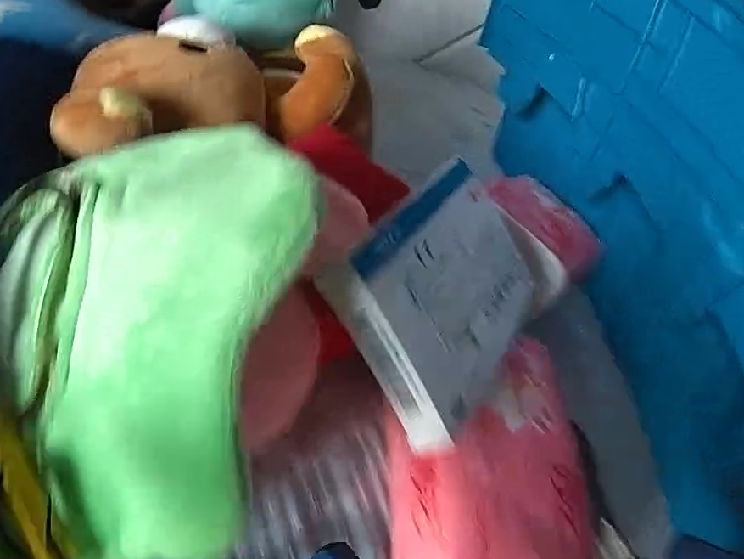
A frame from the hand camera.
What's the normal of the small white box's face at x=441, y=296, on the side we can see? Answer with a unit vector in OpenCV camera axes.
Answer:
x=0.70, y=-0.33, z=-0.64
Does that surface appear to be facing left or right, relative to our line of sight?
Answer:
right
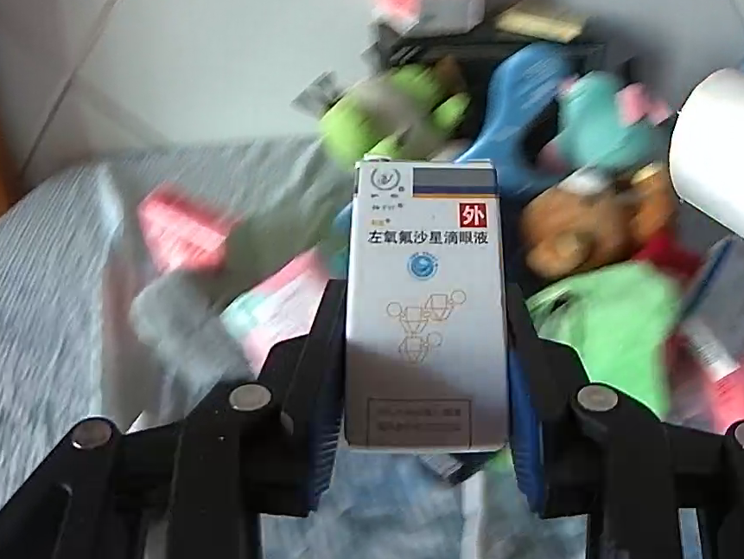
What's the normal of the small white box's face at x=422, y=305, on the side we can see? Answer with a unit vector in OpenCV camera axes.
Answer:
x=-0.06, y=-0.29, z=-0.95
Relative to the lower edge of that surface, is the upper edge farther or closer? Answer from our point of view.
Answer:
farther
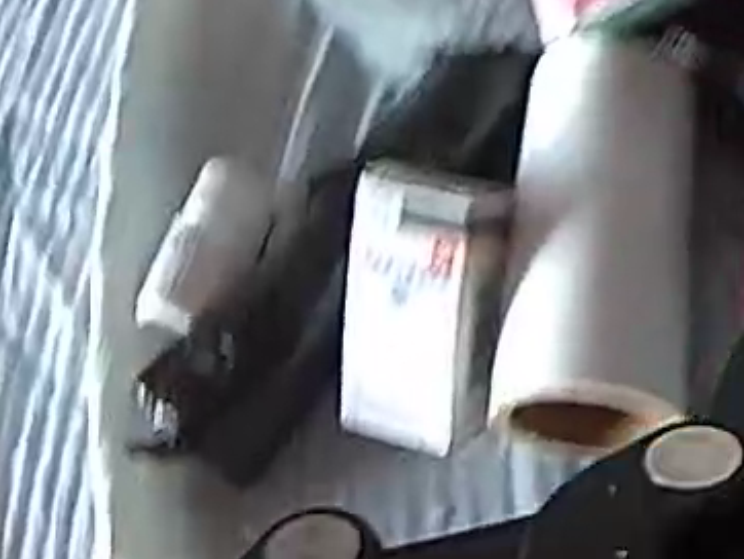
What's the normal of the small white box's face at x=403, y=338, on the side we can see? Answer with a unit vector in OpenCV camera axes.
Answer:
x=-0.39, y=0.08, z=-0.92
